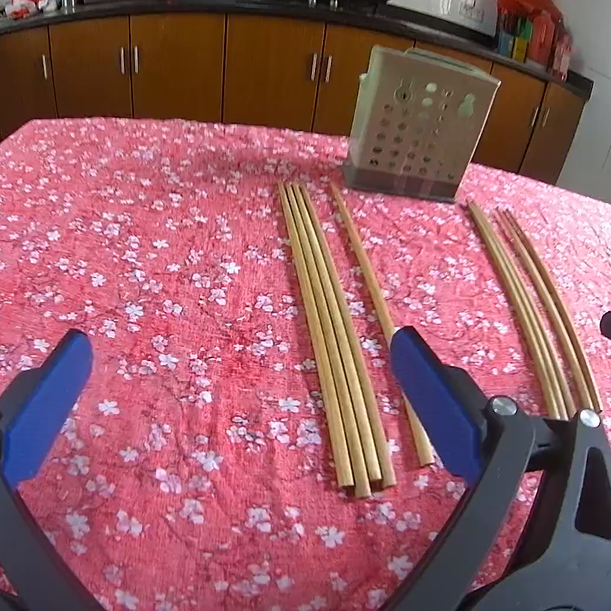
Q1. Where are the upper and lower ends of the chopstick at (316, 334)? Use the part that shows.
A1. (280, 181) and (346, 486)

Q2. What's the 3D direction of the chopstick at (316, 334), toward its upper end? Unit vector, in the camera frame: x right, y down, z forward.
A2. (-0.17, -0.76, 0.63)

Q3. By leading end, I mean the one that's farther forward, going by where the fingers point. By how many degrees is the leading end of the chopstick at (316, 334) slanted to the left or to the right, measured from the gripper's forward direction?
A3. 2° left

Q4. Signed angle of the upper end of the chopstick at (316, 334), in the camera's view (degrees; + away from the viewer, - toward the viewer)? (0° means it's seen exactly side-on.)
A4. 42

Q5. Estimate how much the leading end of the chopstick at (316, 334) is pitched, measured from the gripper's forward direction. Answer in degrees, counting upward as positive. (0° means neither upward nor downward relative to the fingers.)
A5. 23

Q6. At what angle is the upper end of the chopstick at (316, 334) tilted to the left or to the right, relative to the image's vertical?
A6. 12° left

